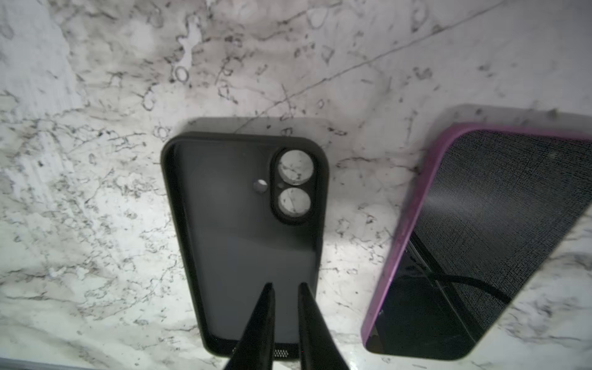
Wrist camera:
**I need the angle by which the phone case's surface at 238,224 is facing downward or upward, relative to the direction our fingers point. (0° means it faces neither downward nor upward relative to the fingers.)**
3° up

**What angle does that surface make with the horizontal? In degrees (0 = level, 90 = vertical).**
2°

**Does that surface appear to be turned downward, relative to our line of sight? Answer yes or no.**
yes

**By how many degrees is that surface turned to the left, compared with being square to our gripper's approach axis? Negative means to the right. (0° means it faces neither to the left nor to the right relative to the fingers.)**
1

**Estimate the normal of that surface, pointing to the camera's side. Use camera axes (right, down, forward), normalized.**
[0.03, 0.43, -0.90]

